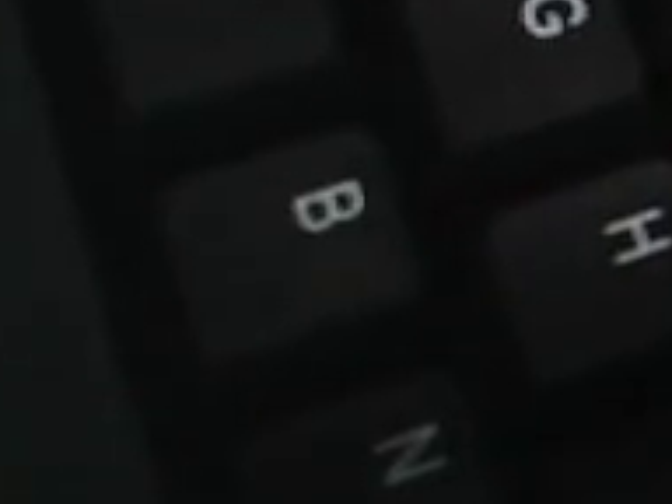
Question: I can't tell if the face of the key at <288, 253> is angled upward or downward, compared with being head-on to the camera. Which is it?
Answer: Up

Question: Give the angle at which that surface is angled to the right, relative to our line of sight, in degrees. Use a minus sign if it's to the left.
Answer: -7

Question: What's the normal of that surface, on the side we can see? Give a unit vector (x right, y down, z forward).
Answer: x=-0.09, y=-0.19, z=-0.98

